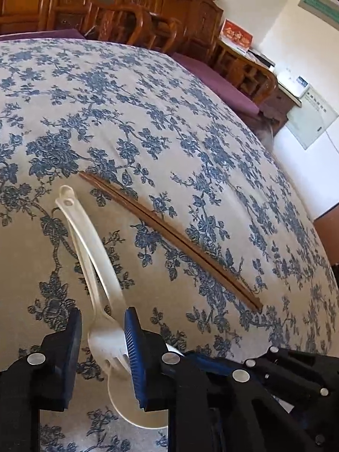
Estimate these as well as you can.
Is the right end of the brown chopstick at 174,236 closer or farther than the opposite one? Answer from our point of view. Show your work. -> Ends: right 261,310; left 80,171
Axis, left to right (right, down, forward): [0.80, 0.59, 0.12]
Result: farther
